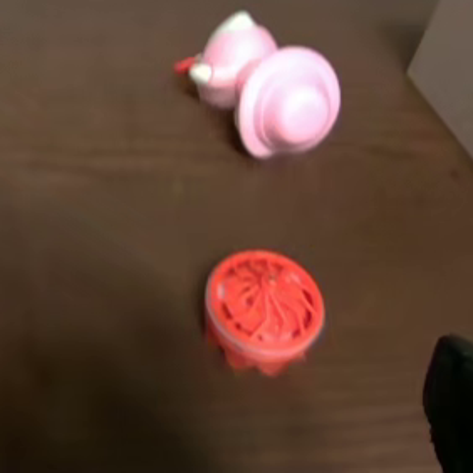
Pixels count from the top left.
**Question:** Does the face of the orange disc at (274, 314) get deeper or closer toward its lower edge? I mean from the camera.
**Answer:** Closer.

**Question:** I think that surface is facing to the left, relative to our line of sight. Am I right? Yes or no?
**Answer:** No.

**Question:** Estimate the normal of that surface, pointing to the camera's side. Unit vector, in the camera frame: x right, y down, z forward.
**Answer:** [0.15, -0.58, -0.80]

